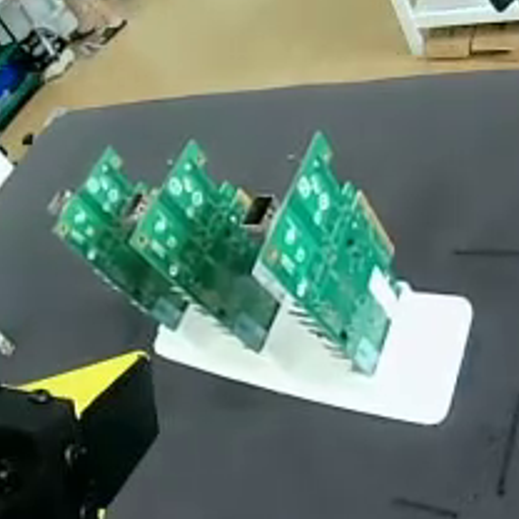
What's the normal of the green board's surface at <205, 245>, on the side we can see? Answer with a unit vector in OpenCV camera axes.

(0.76, 0.10, -0.64)

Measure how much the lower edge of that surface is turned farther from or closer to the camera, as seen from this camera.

7 degrees farther from the camera

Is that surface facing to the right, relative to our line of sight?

yes

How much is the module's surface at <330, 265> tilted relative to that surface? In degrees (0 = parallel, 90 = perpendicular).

1 degree

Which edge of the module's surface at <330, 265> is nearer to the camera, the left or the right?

the left edge

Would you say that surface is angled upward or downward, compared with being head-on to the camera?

downward

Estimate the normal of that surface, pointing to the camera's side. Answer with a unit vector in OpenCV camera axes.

(0.77, 0.09, -0.63)

